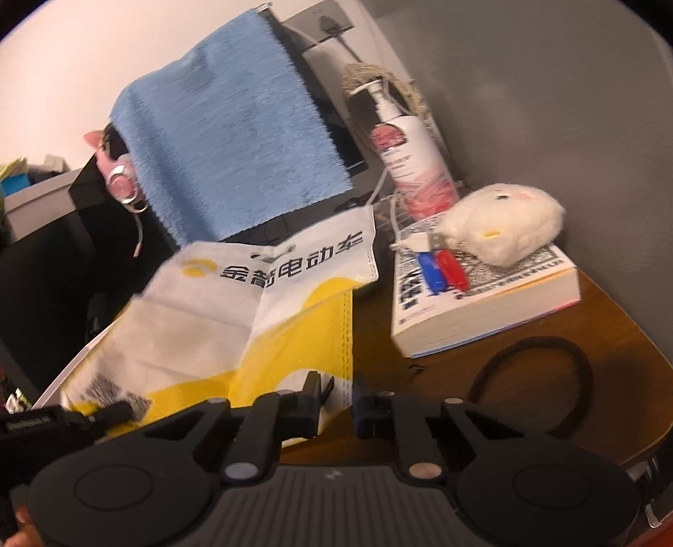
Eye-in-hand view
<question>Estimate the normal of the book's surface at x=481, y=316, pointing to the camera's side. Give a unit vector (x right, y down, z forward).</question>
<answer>x=-0.23, y=0.38, z=-0.89</answer>
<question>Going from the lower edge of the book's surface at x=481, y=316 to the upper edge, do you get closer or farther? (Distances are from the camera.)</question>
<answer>closer</answer>
